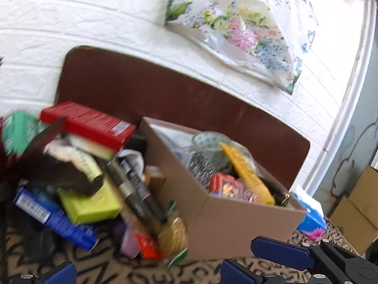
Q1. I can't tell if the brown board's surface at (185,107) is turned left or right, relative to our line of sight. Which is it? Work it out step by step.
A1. Normal (right, down, forward): [0.44, 0.35, -0.83]
Result: right

